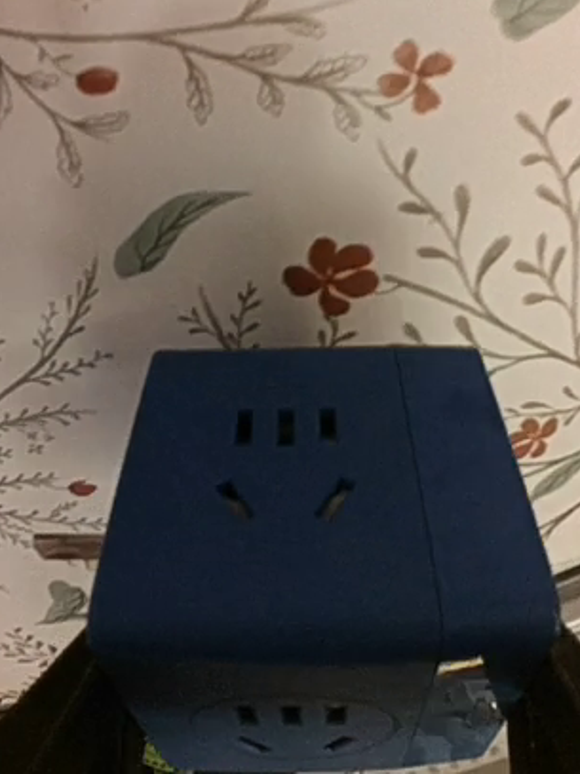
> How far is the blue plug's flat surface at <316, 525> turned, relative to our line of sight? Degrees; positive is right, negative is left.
-2
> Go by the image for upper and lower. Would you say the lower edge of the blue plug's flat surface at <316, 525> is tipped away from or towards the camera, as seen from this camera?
towards
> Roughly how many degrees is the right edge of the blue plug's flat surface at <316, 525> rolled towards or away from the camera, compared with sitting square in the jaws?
towards by 1°
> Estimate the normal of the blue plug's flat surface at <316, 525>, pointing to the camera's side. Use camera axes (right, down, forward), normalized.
(-0.05, -0.75, -0.66)
